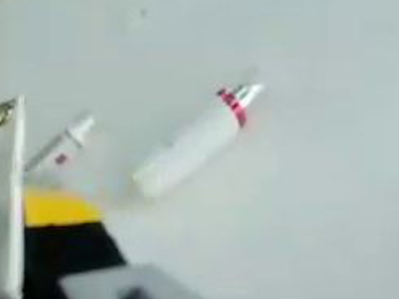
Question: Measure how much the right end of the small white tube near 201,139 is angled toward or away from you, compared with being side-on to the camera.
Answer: 4 deg away from me

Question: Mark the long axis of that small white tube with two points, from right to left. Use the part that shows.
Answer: 258,81 and 139,190

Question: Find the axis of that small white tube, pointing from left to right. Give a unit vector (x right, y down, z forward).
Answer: x=0.77, y=-0.64, z=0.04

